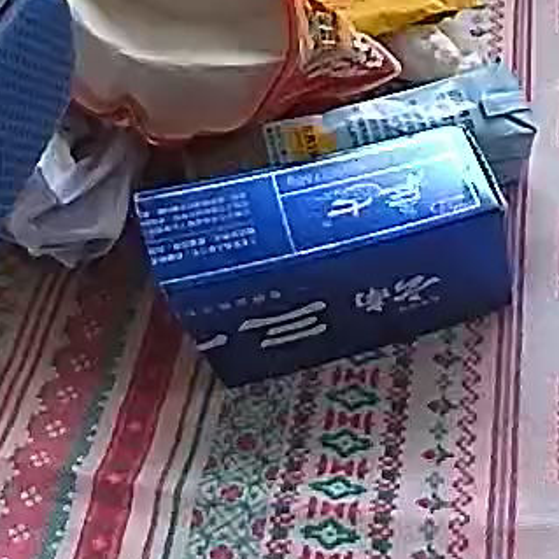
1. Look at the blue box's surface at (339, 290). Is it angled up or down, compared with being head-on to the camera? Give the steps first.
Normal (right, down, forward): [0.19, 0.73, -0.66]
Result: down
